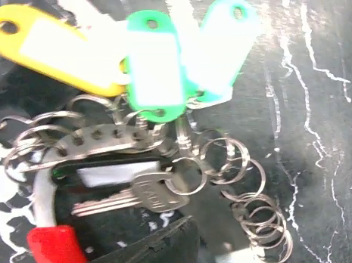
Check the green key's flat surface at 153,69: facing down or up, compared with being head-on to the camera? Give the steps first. Normal (right, down, forward): x=0.20, y=-0.32, z=-0.93
Result: up
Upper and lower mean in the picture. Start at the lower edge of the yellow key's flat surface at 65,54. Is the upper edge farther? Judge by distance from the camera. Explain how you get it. Normal (right, down, forward): x=0.21, y=-0.11, z=-0.97
Result: yes
